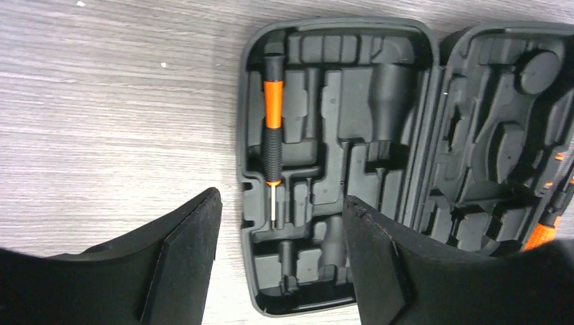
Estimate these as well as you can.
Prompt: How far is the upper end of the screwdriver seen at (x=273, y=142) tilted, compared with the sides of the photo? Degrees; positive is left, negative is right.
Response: 0

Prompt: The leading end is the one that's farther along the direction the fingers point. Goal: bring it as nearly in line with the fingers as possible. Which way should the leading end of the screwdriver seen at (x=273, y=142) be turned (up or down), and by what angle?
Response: turn it 65 deg down

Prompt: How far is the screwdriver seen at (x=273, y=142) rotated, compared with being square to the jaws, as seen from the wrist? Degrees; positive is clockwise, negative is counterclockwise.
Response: 1

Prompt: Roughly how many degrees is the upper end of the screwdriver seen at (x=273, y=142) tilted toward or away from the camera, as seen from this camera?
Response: 22 deg toward the camera

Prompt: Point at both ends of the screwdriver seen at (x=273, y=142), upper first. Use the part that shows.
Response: (x=273, y=53) and (x=273, y=228)

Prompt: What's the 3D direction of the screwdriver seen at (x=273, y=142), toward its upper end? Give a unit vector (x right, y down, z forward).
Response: (0.02, -0.91, -0.41)

